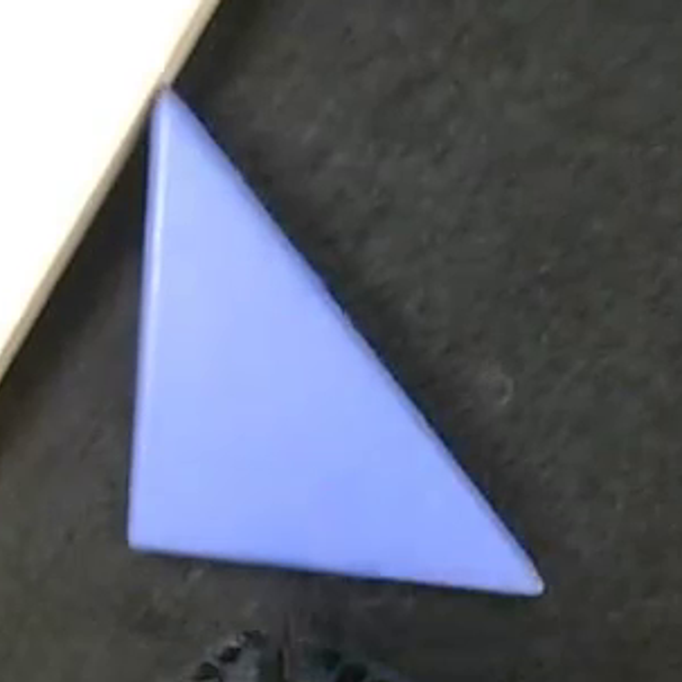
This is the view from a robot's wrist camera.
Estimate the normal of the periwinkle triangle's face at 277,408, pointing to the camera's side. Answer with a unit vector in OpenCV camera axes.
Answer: x=0.07, y=0.16, z=-0.99
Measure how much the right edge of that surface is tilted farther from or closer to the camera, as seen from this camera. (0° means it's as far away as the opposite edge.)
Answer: 0 degrees
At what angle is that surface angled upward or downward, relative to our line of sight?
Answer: Downward by 13 degrees
